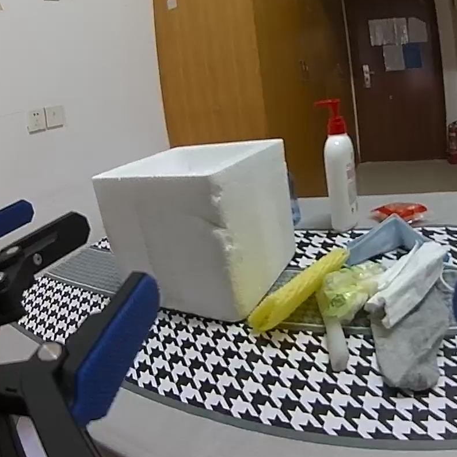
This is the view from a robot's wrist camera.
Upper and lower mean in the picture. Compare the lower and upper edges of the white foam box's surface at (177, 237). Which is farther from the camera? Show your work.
Normal (right, down, forward): [-0.46, 0.39, -0.79]
Result: the lower edge

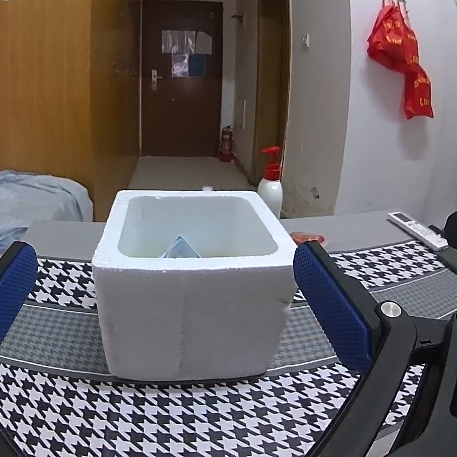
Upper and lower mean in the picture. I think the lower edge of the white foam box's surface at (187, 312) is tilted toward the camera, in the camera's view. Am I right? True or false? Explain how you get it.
Normal (right, down, forward): [0.19, 0.47, -0.86]
Result: false

